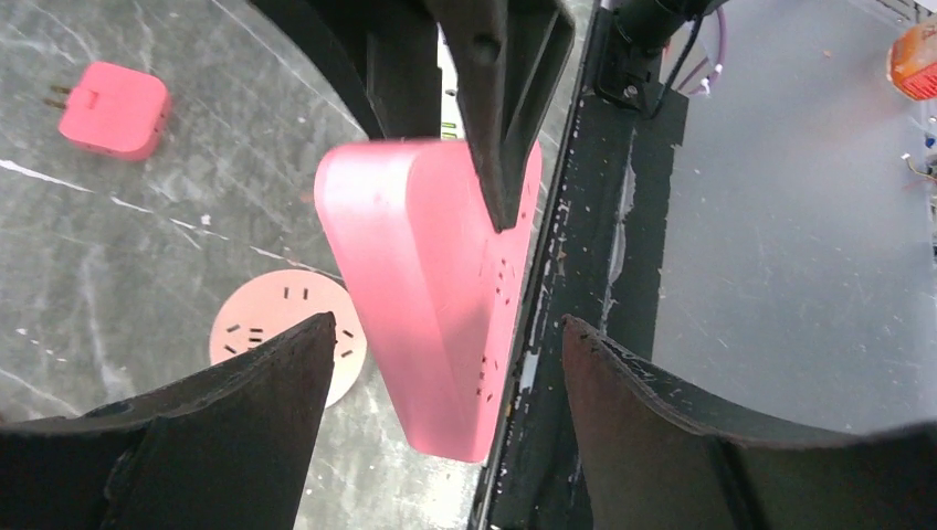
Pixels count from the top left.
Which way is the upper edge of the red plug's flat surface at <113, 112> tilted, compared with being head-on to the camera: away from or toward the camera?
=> Away from the camera
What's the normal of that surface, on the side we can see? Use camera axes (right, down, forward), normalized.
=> [0.30, -0.26, -0.92]
